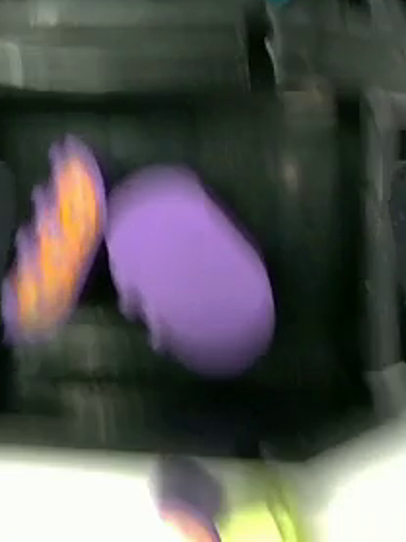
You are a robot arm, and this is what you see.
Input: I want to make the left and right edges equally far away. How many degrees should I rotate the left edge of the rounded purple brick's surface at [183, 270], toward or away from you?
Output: turn it 6 degrees toward me
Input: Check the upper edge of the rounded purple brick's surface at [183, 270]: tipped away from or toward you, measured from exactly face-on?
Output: toward
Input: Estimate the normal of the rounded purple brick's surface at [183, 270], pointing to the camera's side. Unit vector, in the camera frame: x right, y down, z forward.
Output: (-0.07, 0.17, -0.98)
